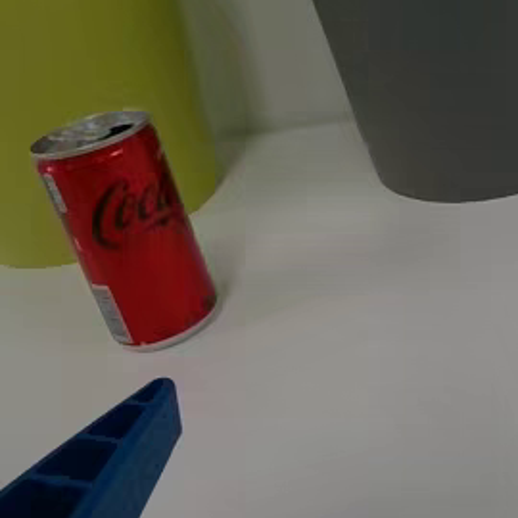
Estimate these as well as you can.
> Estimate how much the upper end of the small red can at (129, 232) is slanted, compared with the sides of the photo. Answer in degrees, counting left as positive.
23
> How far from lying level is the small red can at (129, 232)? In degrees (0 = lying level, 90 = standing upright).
90 deg
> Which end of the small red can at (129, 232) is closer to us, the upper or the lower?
the upper end
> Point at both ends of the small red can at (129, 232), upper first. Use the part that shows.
(82, 120) and (175, 342)
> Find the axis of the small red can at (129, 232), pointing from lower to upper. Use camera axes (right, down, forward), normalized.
[-0.29, -0.85, -0.44]
